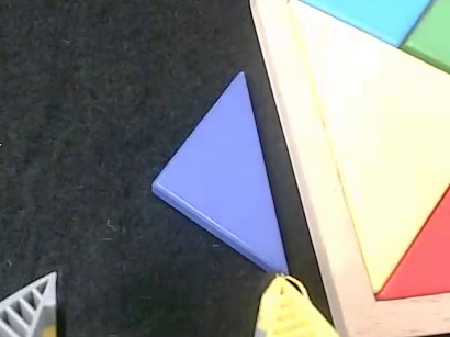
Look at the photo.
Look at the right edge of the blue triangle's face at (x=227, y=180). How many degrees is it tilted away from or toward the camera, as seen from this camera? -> 7 degrees away from the camera
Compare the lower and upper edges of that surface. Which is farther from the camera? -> the upper edge
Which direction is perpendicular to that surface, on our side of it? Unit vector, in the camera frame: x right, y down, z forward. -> [0.11, -0.37, -0.92]
